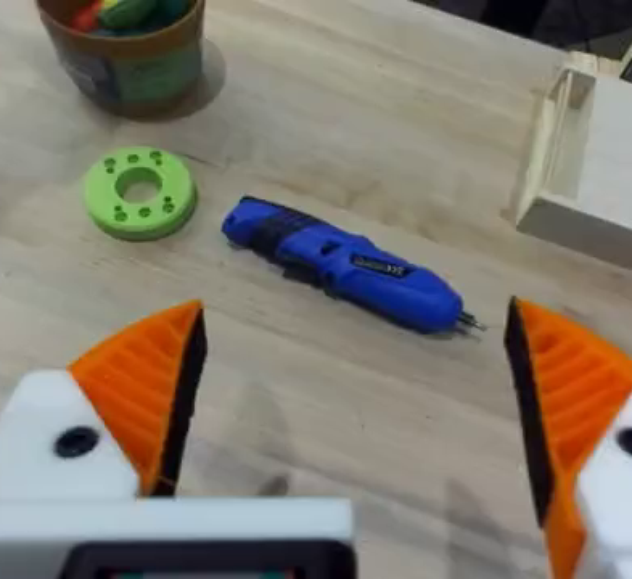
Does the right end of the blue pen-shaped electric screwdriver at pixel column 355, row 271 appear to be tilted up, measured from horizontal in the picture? no
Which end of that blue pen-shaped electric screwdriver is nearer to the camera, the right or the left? the right end
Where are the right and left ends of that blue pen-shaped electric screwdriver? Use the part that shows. column 482, row 331 and column 228, row 212
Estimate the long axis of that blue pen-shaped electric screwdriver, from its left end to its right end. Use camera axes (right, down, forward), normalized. [0.89, 0.43, -0.19]
